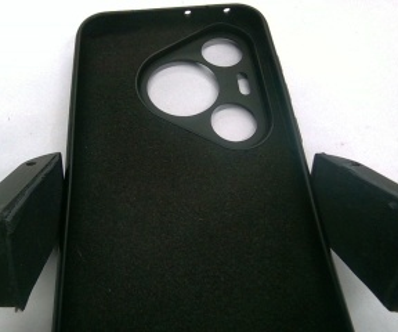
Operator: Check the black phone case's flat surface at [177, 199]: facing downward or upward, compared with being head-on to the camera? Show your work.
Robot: Normal (right, down, forward): x=0.11, y=-0.43, z=-0.90
Result: Upward.
